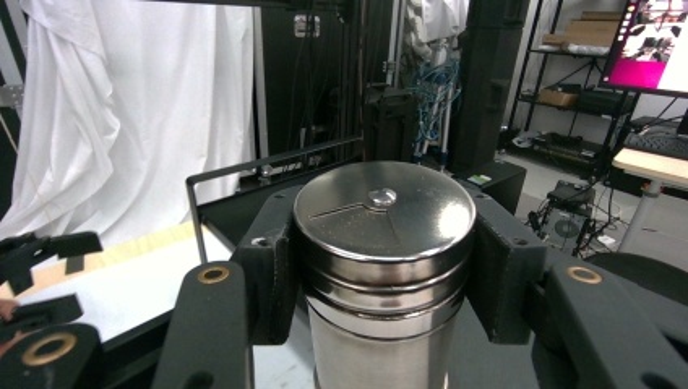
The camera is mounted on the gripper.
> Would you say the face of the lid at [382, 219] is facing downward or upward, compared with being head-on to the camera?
up
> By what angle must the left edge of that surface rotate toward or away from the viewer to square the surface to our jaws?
turn it toward the viewer by 2 deg
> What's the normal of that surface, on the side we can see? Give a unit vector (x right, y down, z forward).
x=-0.02, y=-0.86, z=-0.52
